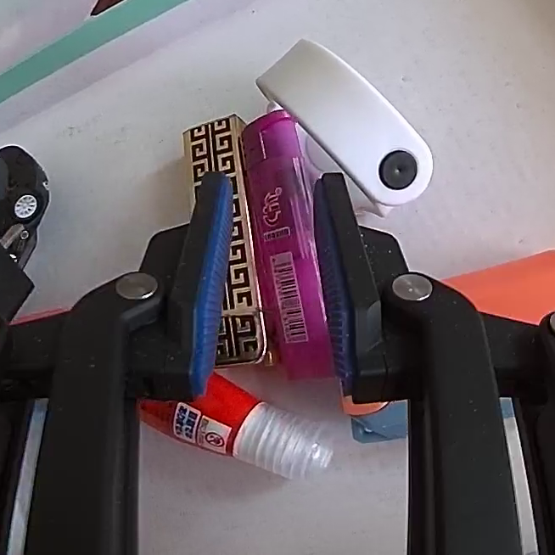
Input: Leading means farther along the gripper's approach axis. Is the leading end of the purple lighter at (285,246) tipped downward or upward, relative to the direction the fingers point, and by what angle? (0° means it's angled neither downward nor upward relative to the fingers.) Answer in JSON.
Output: {"direction": "up", "degrees": 46}
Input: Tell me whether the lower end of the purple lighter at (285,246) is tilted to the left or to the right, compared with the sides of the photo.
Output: right
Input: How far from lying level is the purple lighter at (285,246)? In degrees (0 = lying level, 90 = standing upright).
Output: 7 degrees
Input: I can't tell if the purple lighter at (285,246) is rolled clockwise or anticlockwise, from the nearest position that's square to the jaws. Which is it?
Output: anticlockwise
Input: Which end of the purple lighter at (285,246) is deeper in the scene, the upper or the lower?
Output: upper
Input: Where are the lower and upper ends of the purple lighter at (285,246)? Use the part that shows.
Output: (306,380) and (264,112)
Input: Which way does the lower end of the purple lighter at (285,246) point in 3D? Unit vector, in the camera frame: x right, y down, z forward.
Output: (0.15, 0.99, -0.08)
